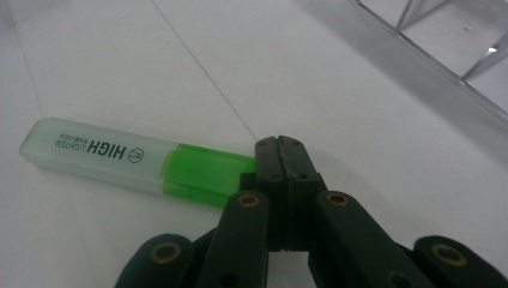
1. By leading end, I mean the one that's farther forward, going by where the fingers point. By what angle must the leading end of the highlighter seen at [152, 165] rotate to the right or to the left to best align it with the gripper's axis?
turn it right by 75°
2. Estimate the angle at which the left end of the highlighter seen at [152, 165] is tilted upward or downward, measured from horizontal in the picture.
up by 12°
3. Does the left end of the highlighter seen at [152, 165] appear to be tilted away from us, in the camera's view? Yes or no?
yes
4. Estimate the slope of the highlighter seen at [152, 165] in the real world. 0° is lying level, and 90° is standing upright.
0°
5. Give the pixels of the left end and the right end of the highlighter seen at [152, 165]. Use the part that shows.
[23, 136] and [251, 187]
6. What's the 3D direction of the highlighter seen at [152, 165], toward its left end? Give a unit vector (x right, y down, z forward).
x=-0.96, y=-0.18, z=0.20
